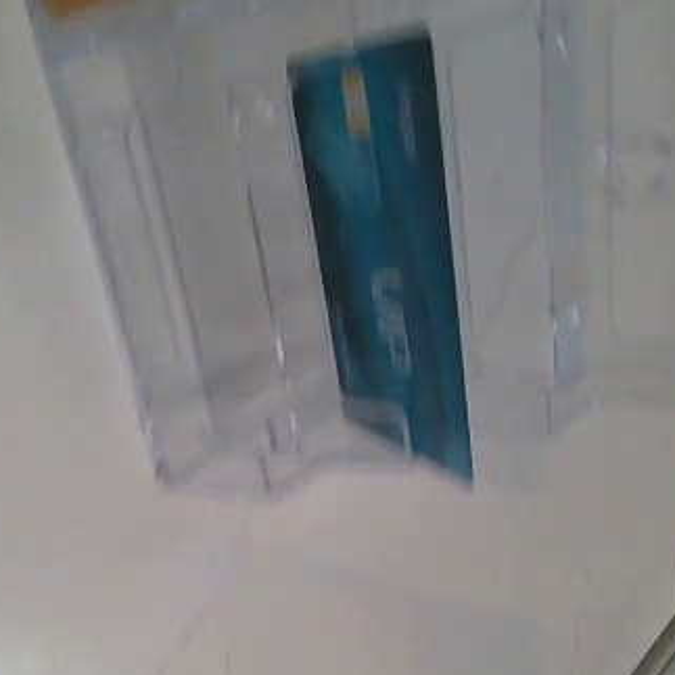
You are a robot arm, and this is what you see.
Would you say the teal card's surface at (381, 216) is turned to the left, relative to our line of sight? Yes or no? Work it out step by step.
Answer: Normal (right, down, forward): [-0.56, 0.35, -0.75]
Result: Yes
